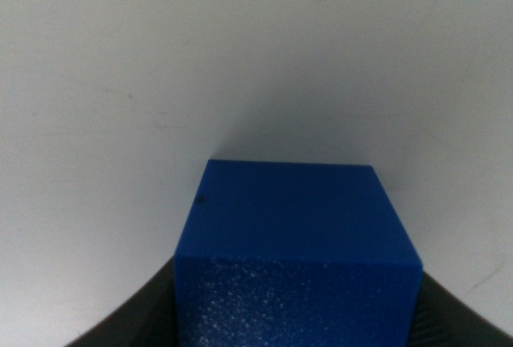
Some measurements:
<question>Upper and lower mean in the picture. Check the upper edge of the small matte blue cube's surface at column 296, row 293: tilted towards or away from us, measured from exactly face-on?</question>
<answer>Towards.</answer>
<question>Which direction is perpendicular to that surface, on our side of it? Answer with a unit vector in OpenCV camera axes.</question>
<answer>(0.00, 0.38, -0.92)</answer>
